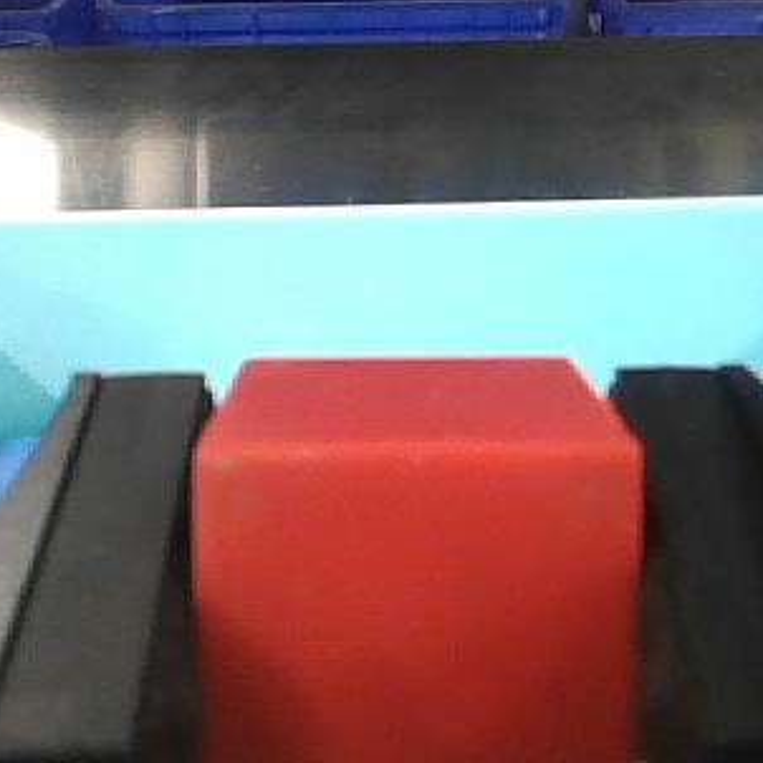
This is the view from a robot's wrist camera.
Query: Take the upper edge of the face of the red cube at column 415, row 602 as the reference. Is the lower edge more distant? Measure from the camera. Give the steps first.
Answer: Normal (right, down, forward): (0.04, 0.30, -0.95)
Result: yes
